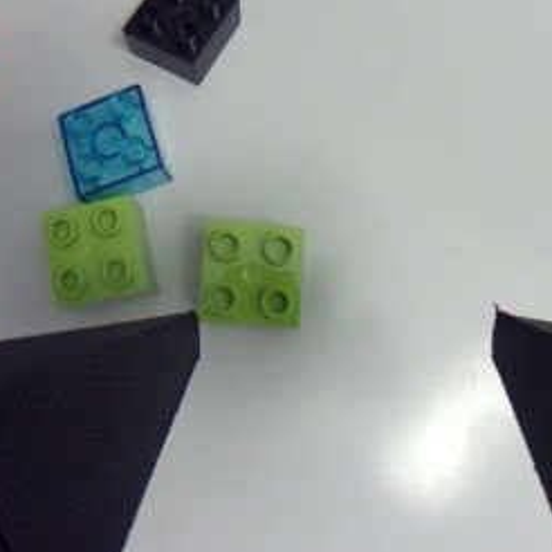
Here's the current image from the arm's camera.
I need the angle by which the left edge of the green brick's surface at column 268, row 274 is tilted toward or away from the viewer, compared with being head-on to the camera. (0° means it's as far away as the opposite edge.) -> 1 degree away from the viewer
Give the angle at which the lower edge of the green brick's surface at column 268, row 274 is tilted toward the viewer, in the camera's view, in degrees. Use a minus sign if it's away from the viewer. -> 4
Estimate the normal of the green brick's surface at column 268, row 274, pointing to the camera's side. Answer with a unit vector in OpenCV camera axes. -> (0.01, -0.07, -1.00)
